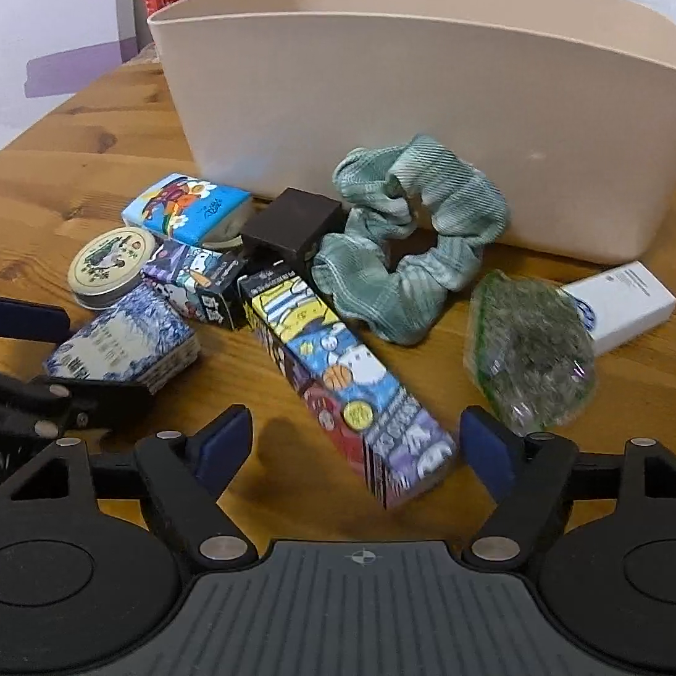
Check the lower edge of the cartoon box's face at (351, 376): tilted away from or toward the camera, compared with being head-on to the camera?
toward the camera
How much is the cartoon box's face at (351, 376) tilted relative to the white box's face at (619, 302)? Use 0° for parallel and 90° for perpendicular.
2°
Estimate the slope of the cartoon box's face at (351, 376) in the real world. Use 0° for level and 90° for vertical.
1°
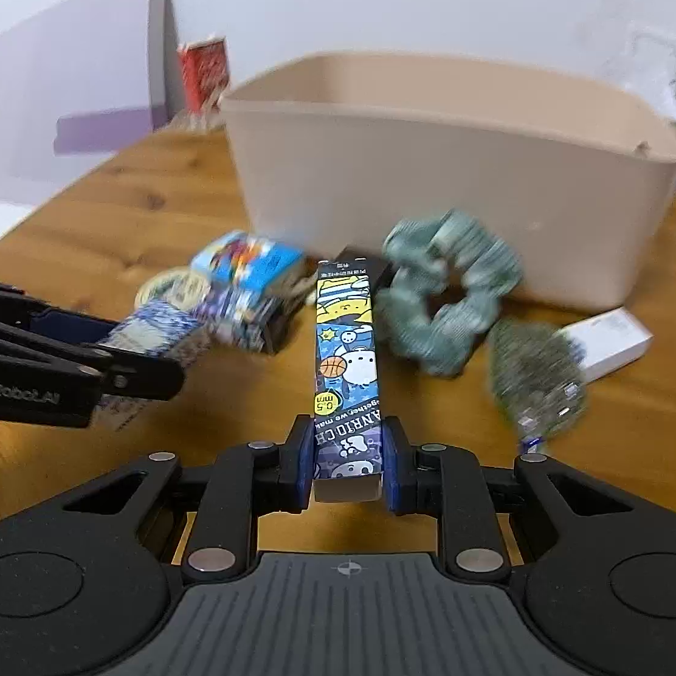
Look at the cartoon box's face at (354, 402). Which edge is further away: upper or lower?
the upper edge
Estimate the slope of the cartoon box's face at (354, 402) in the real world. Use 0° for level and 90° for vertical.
3°
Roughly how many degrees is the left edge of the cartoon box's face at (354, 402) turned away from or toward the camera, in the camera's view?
6° away from the camera
